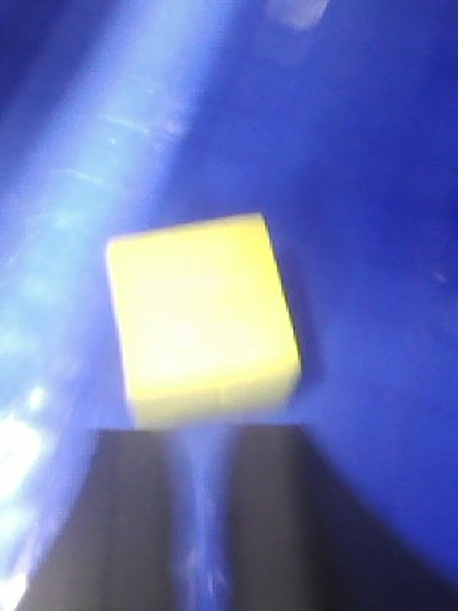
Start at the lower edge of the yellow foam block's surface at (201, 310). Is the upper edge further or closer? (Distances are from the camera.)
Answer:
Further.
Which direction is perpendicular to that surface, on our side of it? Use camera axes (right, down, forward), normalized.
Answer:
(0.03, -0.42, -0.91)
